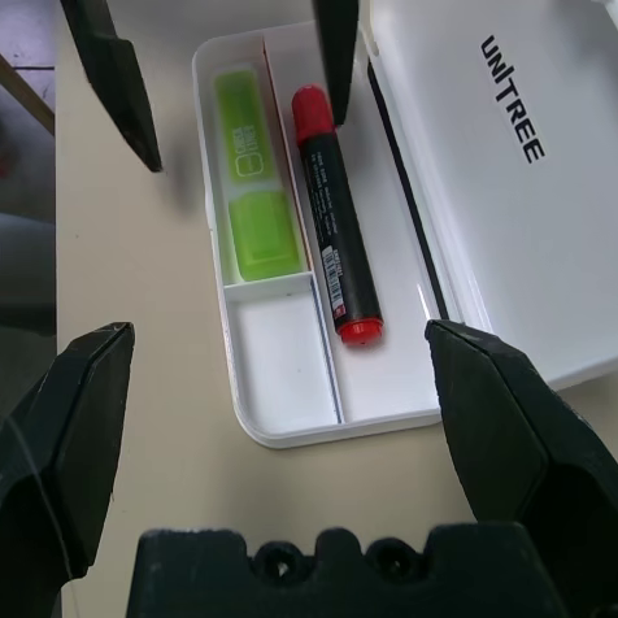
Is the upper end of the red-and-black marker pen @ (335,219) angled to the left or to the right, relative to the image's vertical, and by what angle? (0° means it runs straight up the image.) to the left by 12°
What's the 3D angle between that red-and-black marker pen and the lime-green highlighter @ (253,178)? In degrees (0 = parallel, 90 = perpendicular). 2°
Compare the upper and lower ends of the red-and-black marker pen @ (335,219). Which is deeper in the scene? the upper end
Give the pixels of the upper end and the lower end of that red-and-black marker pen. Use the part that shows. (305,86) and (362,345)
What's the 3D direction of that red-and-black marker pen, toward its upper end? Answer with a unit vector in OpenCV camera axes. (-0.17, -0.92, 0.35)
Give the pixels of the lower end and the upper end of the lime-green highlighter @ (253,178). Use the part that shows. (272,276) and (232,71)
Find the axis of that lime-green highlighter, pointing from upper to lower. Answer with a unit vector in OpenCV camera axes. (0.20, 0.92, -0.34)
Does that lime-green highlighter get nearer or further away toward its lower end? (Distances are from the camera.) nearer
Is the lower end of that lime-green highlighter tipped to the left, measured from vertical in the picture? no
